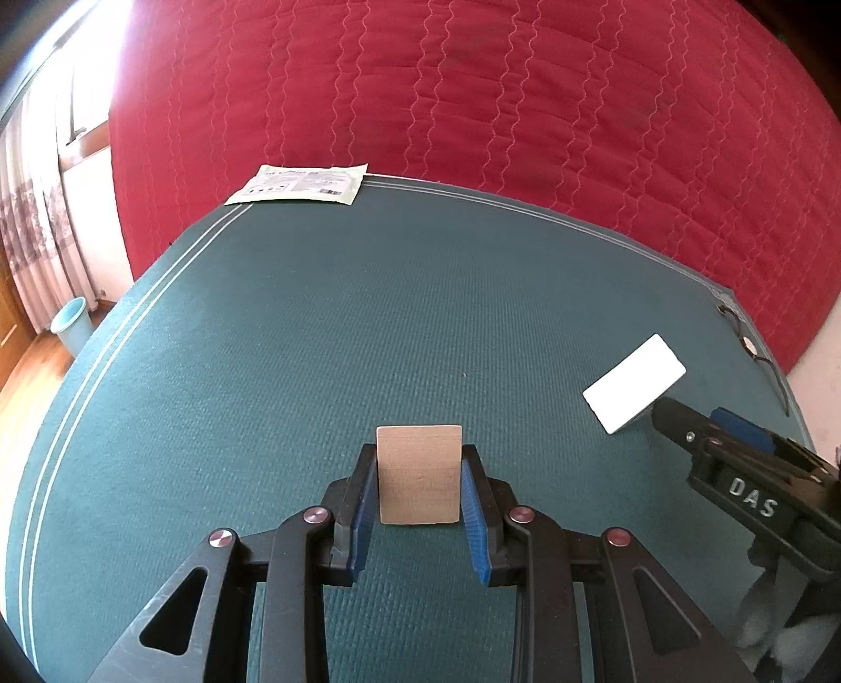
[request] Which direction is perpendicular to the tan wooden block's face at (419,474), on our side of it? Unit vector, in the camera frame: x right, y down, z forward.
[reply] (-0.01, -0.01, -1.00)
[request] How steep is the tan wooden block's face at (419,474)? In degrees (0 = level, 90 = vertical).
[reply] 44 deg
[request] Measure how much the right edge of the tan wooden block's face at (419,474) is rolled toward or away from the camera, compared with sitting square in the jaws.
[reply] 0 deg
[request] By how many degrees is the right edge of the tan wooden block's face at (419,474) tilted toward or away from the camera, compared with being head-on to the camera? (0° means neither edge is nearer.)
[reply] 0 deg
